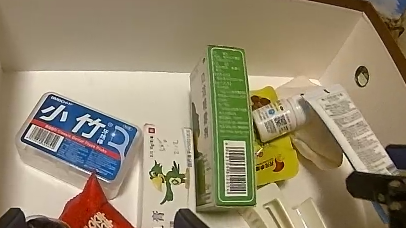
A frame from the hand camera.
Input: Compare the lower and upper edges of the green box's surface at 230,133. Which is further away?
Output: Upper.
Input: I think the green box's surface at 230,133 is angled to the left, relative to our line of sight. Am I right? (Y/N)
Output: N
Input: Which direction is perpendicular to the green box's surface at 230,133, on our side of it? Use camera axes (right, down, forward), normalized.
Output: (0.30, -0.30, -0.91)
